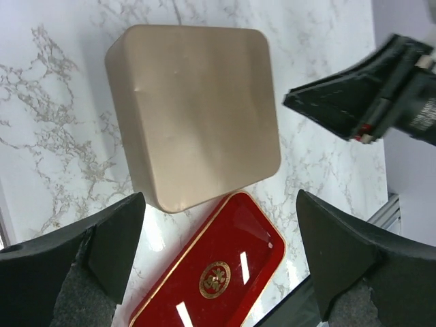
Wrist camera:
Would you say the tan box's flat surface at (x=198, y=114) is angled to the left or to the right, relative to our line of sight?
right
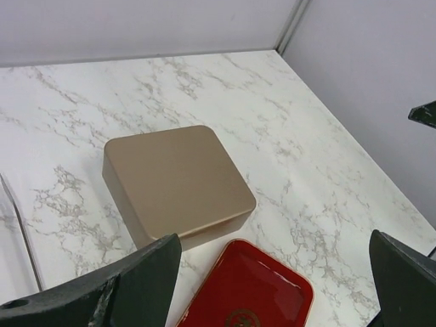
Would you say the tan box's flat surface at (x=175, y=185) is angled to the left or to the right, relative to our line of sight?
right
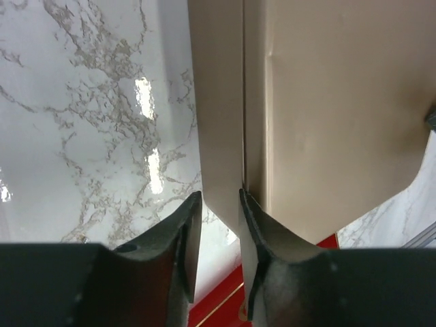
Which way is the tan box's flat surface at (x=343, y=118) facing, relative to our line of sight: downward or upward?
down
